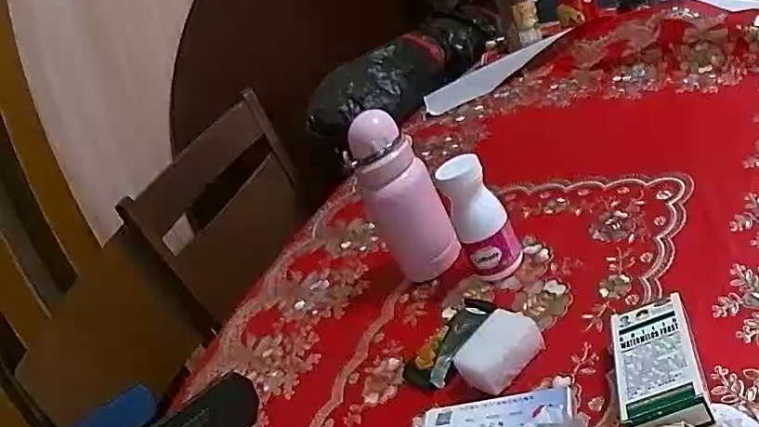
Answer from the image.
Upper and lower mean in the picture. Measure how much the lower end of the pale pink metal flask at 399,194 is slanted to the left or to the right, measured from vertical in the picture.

To the right by 25 degrees.

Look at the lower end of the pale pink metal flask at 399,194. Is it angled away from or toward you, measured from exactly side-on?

Away from me.

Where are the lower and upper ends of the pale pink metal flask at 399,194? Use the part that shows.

439,274 and 364,111

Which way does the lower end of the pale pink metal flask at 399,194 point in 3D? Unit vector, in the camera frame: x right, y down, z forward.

(0.45, 0.83, 0.32)

